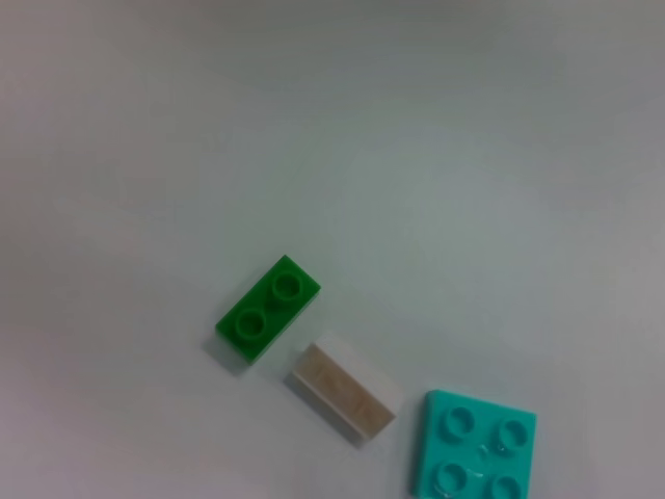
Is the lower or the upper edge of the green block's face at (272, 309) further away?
Upper.

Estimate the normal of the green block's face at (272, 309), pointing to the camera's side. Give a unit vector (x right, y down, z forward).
[0.08, -0.28, -0.96]

